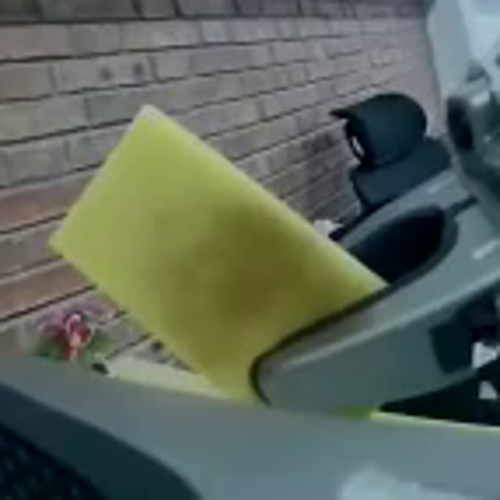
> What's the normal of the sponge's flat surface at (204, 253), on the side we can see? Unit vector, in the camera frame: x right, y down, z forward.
[0.16, 0.12, -0.98]
